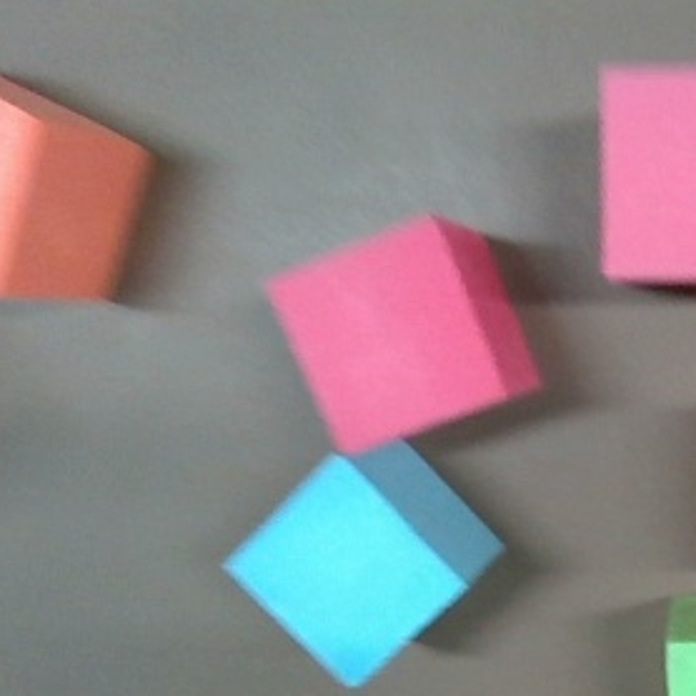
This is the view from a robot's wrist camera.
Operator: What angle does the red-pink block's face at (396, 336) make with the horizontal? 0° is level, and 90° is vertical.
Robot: 1°.
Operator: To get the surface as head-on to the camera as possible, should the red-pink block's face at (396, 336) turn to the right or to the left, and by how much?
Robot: Turn it right by 19°.
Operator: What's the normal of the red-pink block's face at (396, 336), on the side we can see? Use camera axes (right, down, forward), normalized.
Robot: (-0.36, 0.03, -0.93)
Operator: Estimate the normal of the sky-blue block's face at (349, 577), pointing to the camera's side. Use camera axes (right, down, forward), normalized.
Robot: (-0.33, 0.02, -0.94)
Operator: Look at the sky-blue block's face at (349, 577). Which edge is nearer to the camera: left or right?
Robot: Right.
